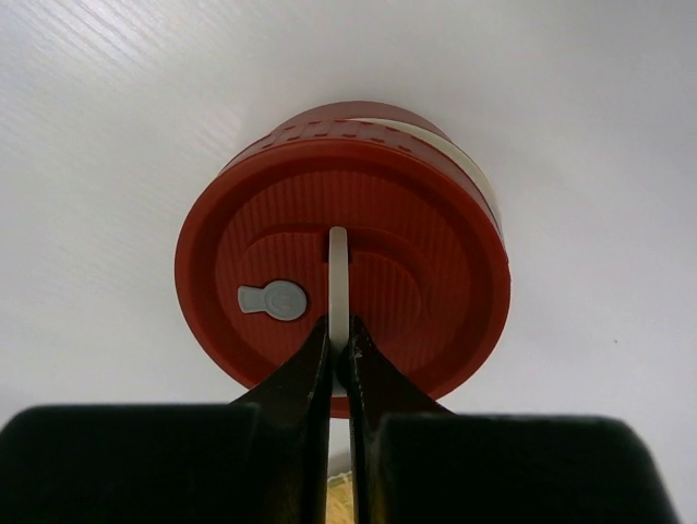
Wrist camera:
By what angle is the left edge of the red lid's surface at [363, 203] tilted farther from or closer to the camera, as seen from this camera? closer by 2°
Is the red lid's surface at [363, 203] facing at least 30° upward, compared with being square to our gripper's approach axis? no
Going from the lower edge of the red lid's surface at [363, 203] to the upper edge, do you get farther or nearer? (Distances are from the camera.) nearer
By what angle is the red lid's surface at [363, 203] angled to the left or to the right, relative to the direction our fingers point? 0°
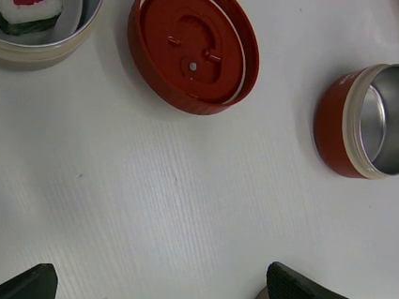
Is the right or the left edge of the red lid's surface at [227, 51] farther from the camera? right
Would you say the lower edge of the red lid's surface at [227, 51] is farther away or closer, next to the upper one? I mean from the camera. closer
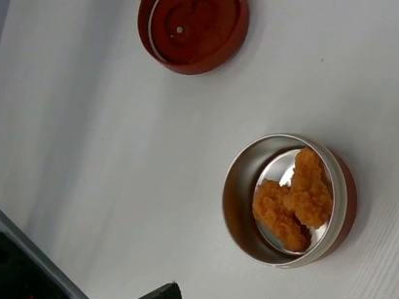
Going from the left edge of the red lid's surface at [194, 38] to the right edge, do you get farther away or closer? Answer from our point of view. closer
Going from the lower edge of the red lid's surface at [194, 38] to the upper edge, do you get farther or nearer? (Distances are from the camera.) farther
